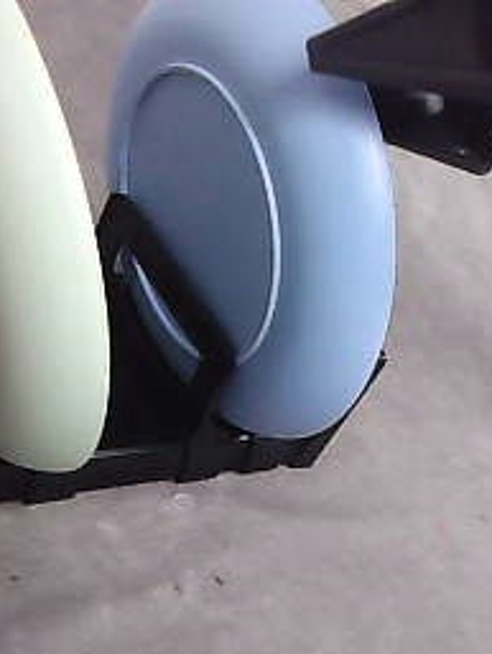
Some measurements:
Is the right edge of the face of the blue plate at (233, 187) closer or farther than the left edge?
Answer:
Closer.
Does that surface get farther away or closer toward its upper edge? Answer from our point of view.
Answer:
Closer.
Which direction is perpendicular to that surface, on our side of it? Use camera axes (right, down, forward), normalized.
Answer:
(-0.85, 0.20, -0.49)
